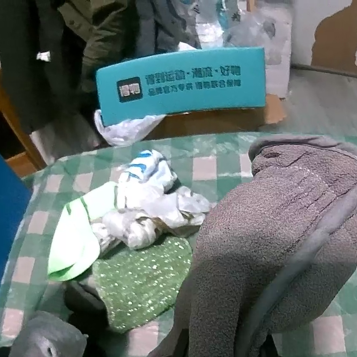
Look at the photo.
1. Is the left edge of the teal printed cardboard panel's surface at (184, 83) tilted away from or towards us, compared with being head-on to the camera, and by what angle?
5° away from us.
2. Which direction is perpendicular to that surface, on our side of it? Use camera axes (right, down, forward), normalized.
[-0.10, 0.43, -0.90]
